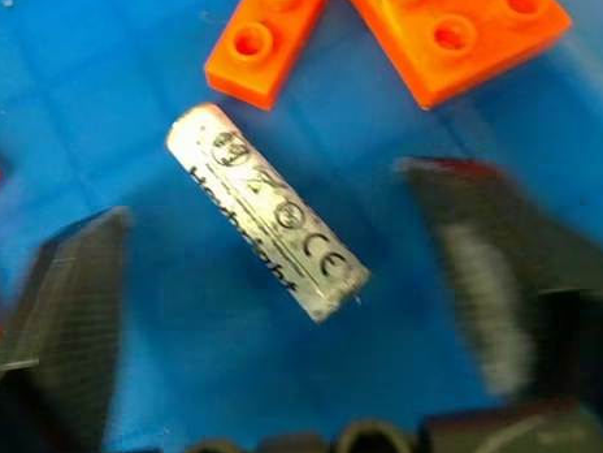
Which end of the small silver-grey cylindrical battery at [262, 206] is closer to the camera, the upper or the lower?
The lower end

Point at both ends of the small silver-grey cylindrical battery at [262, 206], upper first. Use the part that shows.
[182, 116] and [345, 301]

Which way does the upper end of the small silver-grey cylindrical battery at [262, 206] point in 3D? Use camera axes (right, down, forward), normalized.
(-0.66, -0.75, 0.07)

